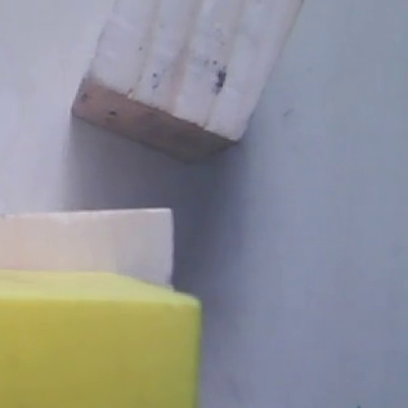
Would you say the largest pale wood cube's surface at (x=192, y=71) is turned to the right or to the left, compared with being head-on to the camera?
right

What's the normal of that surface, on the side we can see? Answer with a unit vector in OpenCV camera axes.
(0.31, -0.01, -0.95)

